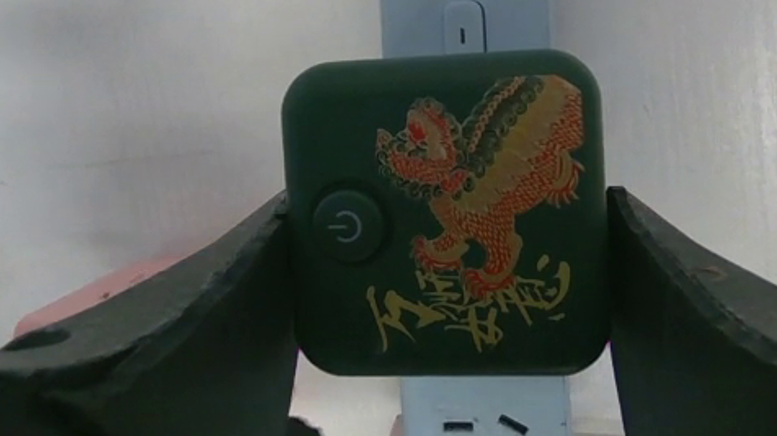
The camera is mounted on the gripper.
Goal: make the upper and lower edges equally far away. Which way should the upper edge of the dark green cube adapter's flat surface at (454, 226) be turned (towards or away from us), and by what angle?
Turn it 13° away from us
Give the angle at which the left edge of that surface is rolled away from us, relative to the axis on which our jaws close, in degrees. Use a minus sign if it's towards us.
4
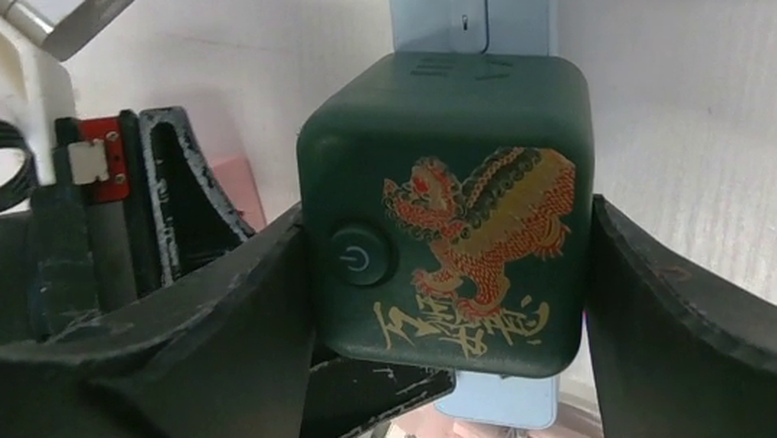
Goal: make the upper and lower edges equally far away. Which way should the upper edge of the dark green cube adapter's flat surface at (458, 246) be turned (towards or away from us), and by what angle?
Turn it 28° away from us
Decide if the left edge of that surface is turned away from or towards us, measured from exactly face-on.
Away
